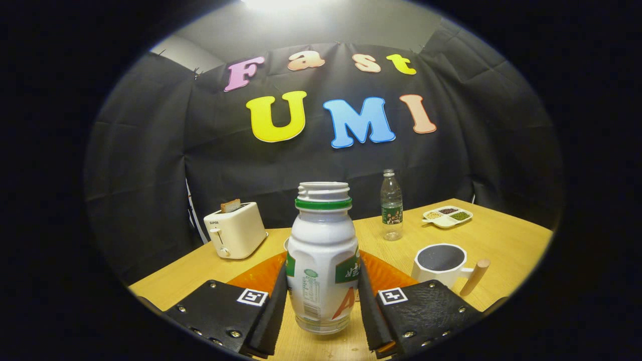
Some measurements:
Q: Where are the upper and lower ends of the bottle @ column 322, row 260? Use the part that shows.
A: column 315, row 181 and column 330, row 334
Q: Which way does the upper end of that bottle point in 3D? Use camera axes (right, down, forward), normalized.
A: [-0.06, -0.99, 0.15]
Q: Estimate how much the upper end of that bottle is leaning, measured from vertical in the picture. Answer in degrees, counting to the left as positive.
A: 6
